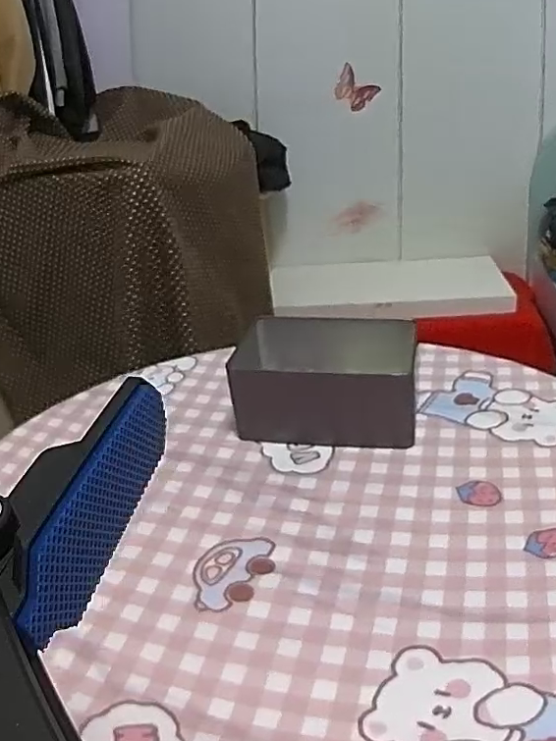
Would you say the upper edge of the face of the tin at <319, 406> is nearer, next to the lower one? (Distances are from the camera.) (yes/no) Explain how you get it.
Normal (right, down, forward): (-0.24, 0.49, -0.83)
Result: Yes.
